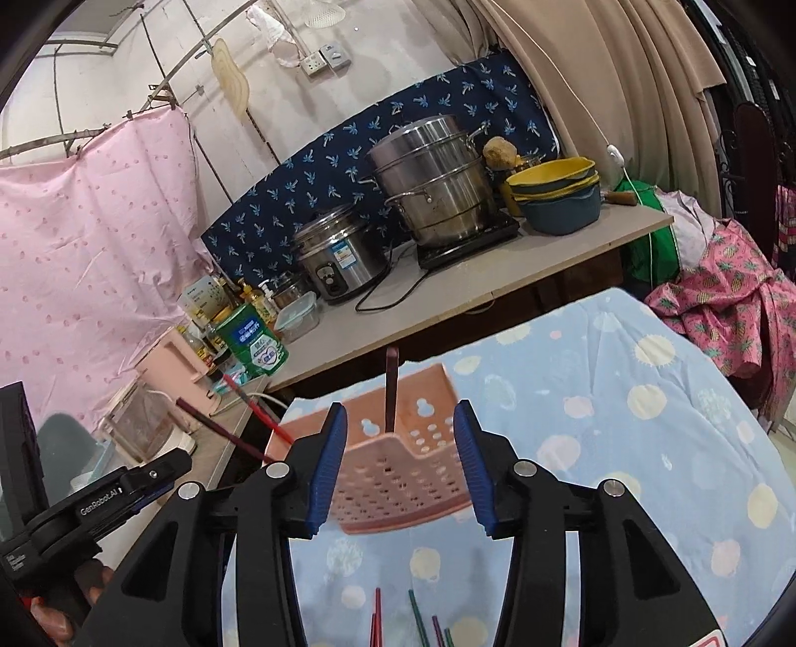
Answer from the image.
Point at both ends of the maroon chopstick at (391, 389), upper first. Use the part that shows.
(393, 346) and (389, 432)
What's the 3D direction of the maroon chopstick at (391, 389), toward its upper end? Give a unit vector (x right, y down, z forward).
(0.04, -0.83, -0.55)
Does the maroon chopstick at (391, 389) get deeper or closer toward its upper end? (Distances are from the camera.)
closer
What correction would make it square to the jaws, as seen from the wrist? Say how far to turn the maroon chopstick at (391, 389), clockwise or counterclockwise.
turn it counterclockwise by 3°
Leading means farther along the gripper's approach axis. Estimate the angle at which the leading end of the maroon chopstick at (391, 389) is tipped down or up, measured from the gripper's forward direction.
down by 69°
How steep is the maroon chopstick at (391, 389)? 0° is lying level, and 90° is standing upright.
61°
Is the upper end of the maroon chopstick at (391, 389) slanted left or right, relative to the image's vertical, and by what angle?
right by 2°
